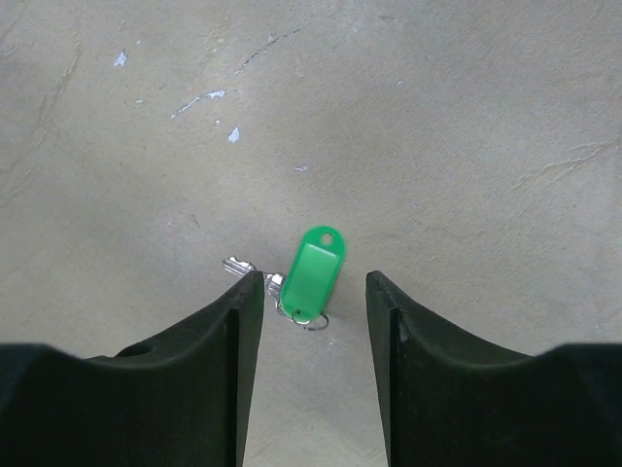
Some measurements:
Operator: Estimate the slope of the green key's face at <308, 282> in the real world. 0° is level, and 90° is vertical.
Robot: 2 degrees
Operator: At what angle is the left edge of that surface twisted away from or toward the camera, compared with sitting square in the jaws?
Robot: Away by 7 degrees
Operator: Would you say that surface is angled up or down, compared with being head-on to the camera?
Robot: Down
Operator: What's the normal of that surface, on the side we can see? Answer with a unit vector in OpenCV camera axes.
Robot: (-0.15, 0.08, -0.99)
